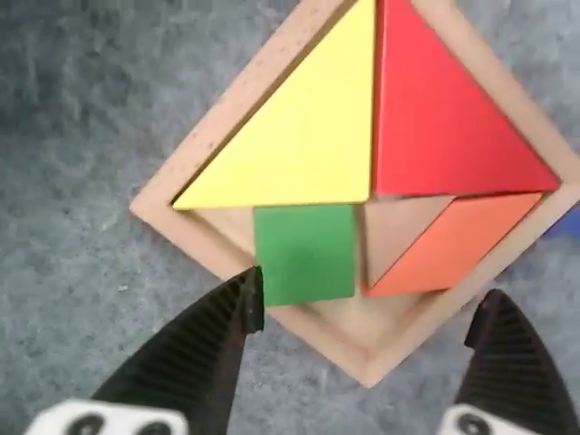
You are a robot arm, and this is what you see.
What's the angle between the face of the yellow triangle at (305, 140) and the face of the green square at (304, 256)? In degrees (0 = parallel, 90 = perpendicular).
3 degrees
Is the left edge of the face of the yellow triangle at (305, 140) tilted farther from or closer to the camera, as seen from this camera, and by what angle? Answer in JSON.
{"direction": "closer", "degrees": 5}
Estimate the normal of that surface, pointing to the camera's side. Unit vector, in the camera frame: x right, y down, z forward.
x=0.05, y=0.23, z=-0.97
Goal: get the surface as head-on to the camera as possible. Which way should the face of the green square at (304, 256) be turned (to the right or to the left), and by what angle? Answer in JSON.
{"turn": "left", "degrees": 8}
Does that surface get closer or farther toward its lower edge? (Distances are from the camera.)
farther
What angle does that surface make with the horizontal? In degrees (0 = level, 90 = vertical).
3 degrees
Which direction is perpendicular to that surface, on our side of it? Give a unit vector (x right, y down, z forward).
x=0.09, y=0.26, z=-0.96
